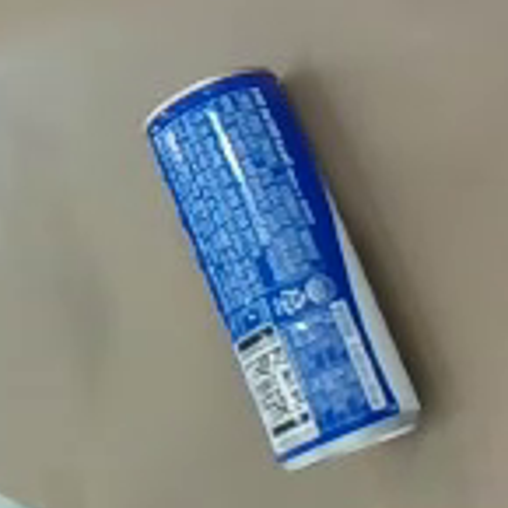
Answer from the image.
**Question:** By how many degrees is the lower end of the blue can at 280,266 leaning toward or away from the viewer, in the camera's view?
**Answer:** Toward by 11°.

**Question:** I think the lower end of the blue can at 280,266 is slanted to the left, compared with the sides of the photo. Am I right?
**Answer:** No.

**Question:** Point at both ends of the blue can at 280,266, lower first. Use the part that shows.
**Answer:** 355,451 and 198,83

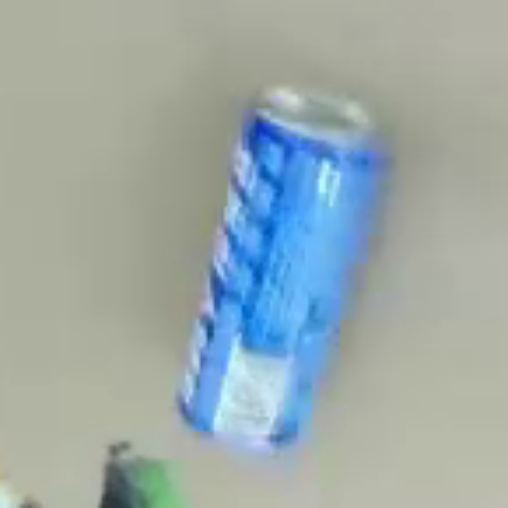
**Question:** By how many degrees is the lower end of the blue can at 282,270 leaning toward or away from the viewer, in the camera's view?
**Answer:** Away by 22°.

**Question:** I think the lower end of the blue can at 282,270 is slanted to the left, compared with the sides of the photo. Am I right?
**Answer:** Yes.

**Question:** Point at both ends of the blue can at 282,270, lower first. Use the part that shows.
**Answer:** 225,442 and 333,96

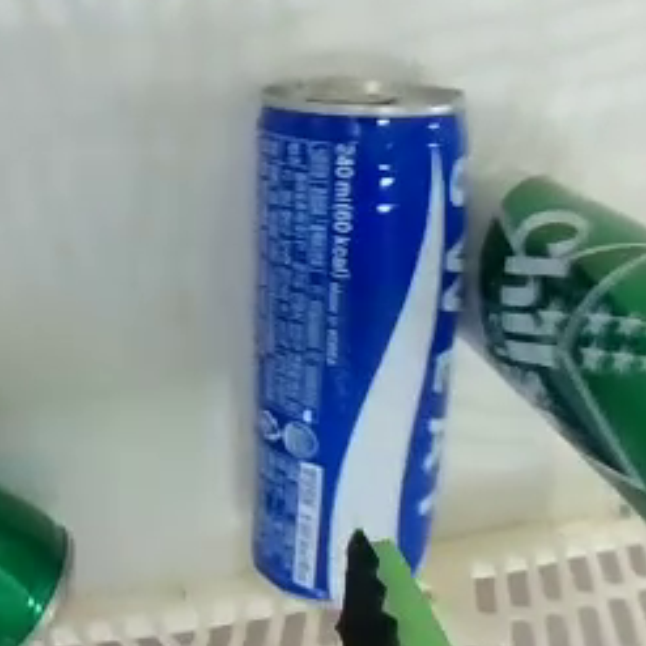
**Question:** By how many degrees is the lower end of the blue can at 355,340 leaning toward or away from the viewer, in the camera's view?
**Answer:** Away by 23°.

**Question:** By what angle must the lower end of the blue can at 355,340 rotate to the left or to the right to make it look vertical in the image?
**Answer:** Turn it right by 5°.

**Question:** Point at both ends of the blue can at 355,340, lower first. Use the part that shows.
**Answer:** 327,599 and 370,79

